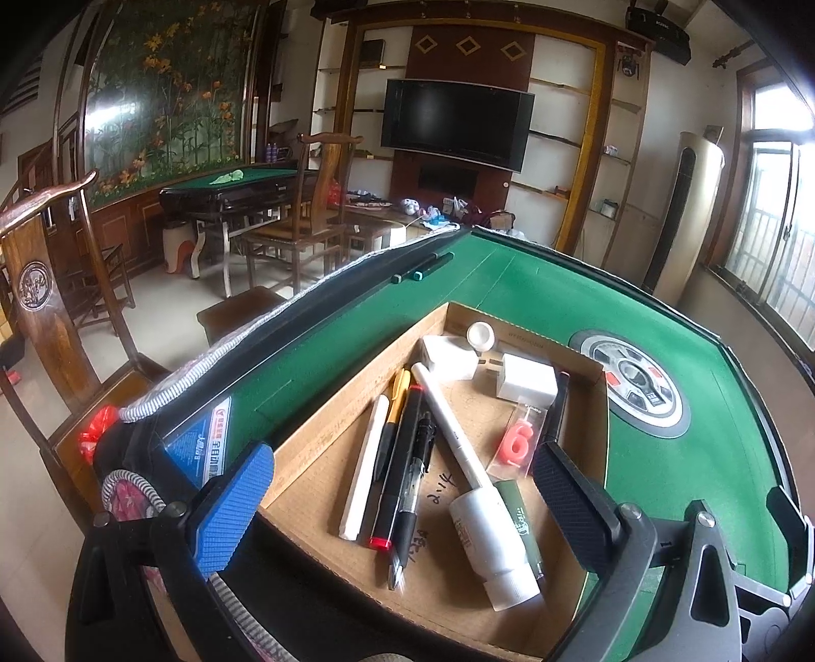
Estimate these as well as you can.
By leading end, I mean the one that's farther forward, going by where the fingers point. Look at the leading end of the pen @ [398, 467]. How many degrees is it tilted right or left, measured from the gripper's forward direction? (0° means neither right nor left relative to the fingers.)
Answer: right by 12 degrees
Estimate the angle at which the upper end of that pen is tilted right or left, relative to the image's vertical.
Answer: right by 14 degrees
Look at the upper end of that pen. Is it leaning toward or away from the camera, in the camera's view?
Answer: away
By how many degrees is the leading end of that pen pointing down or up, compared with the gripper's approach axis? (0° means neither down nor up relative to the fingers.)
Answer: up by 22 degrees
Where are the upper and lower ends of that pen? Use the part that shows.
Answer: [417, 385] and [377, 549]
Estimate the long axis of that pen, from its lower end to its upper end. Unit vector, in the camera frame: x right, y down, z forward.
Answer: x=0.18, y=-0.53, z=0.83
